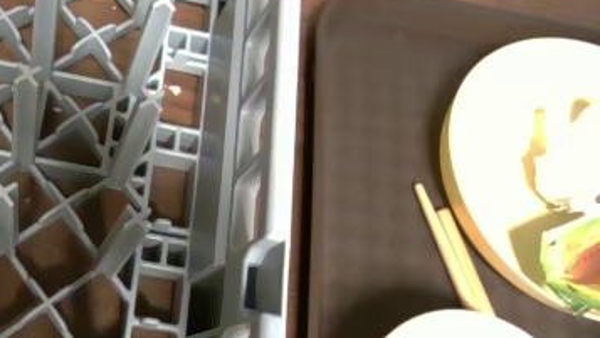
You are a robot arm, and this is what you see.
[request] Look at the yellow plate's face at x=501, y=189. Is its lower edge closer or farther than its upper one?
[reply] closer
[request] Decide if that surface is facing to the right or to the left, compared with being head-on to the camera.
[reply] right
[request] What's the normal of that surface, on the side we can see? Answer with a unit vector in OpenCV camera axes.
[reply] [0.53, -0.38, -0.76]
